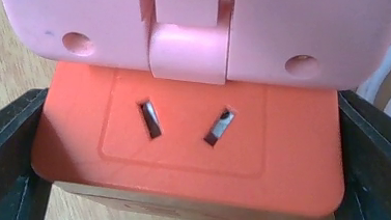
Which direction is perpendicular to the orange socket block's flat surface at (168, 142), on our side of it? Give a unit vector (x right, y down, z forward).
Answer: x=-0.09, y=-0.16, z=-0.98
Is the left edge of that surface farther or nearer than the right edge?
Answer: Farther.
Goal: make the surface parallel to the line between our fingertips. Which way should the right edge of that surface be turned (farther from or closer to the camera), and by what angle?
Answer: Turn it farther from the camera by 6 degrees.
